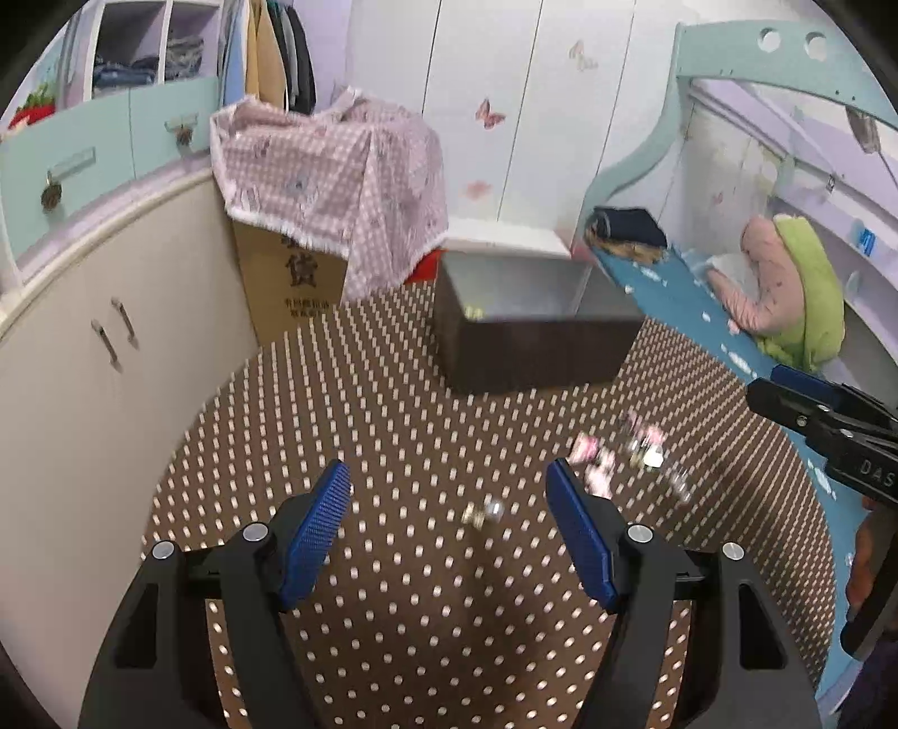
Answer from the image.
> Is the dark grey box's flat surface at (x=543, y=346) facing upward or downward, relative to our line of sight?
down
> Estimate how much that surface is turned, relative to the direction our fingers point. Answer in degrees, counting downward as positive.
30
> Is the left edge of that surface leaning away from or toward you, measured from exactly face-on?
toward
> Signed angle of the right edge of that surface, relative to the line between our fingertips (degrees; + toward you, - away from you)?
-11
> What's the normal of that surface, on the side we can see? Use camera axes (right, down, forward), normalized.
[0.19, 0.68, -0.71]
